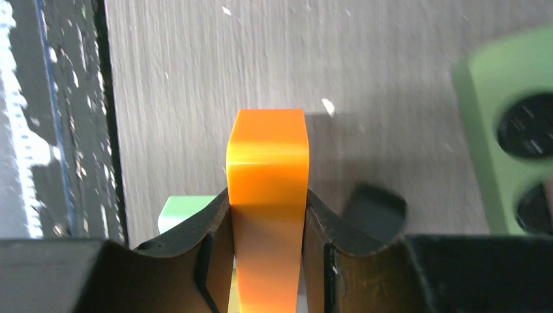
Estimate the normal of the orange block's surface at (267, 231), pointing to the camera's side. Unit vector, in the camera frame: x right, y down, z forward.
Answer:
x=-0.04, y=0.53, z=-0.84
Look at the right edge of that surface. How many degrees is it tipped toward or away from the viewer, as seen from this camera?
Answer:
5° toward.
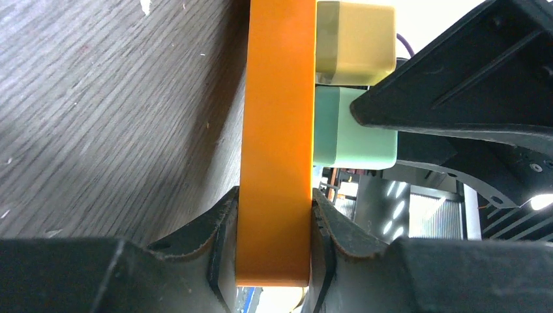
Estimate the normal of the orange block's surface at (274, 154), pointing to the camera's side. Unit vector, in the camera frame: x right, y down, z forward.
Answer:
x=0.05, y=-0.13, z=-0.99
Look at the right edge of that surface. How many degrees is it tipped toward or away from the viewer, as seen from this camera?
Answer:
2° away.
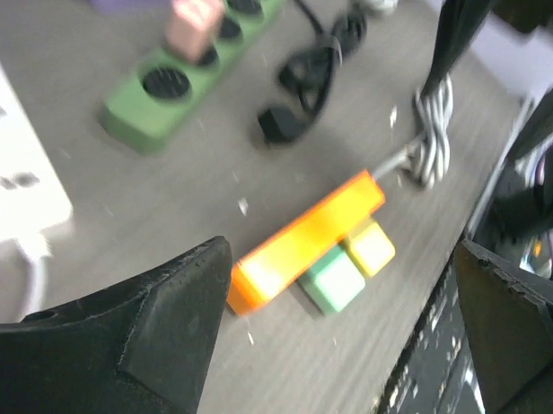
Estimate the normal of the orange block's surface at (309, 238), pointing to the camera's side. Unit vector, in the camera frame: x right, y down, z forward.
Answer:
x=0.39, y=-0.34, z=-0.85
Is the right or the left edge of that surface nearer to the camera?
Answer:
Left.
